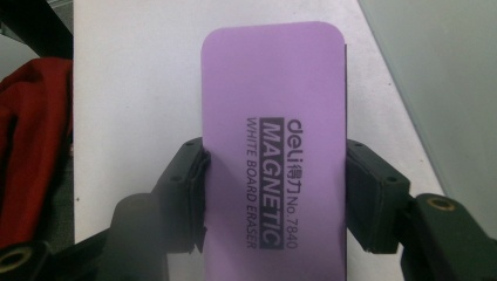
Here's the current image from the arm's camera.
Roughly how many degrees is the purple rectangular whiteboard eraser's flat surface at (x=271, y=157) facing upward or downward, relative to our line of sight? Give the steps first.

Normal (right, down, forward): [-0.16, 0.04, -0.99]
Result: downward by 6°

